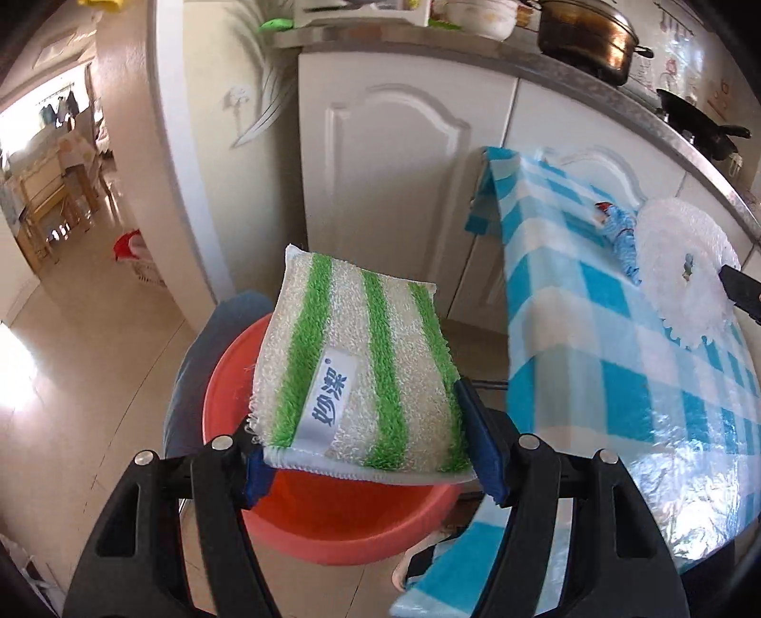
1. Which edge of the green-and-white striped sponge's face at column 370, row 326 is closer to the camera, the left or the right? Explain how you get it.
Normal (right, down, forward): (0.35, -0.76, -0.54)
Result: Left
